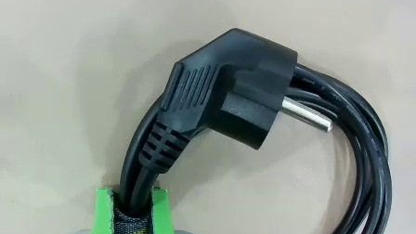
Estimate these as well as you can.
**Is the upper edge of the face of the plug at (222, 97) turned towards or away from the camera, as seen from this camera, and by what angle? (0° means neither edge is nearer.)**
towards by 10 degrees

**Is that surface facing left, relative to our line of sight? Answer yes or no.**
no

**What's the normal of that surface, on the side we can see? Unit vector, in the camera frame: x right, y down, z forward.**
[0.13, 0.22, -0.97]

